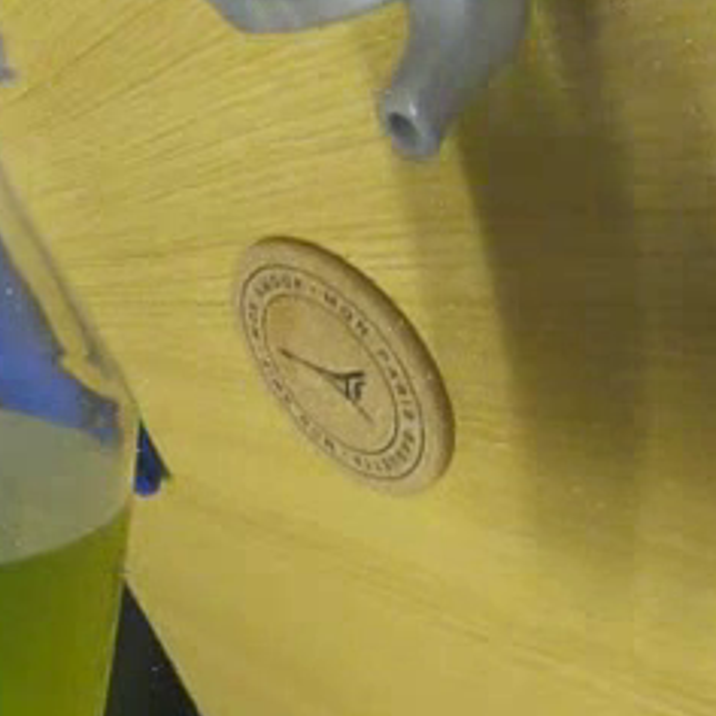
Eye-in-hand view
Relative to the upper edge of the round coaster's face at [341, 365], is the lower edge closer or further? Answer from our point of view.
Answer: Further
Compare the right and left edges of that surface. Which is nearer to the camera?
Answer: Right
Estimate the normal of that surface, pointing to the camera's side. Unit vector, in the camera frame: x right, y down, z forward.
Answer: x=-0.69, y=0.52, z=-0.50
